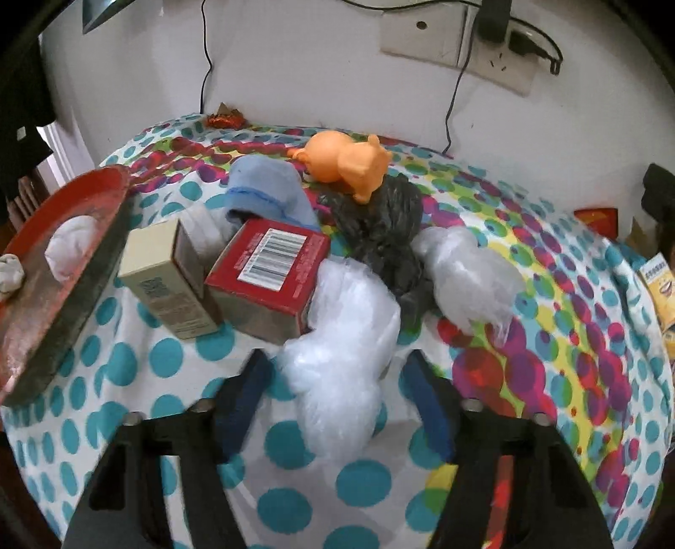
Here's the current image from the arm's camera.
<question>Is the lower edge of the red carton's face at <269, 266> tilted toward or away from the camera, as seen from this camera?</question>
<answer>Toward the camera</answer>
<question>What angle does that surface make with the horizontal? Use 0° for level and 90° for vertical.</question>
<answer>2°</answer>
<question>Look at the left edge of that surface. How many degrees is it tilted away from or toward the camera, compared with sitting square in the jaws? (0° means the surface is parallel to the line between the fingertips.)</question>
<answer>3° toward the camera</answer>
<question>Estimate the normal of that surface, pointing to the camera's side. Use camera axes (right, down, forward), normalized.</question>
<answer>(0.06, -0.60, -0.80)</answer>
